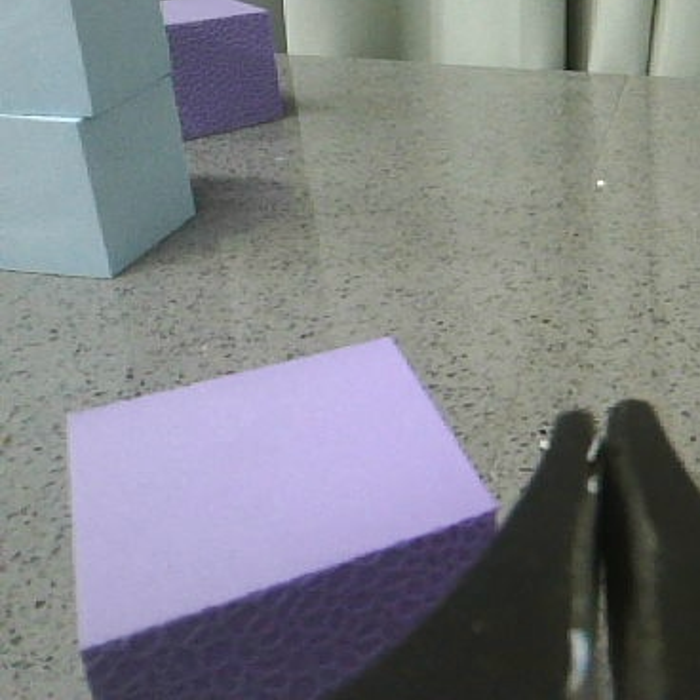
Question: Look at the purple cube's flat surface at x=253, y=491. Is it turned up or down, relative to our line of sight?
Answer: up

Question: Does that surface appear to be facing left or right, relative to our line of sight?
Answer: left

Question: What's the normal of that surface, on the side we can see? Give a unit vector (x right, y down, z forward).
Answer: x=-0.08, y=-0.85, z=-0.52

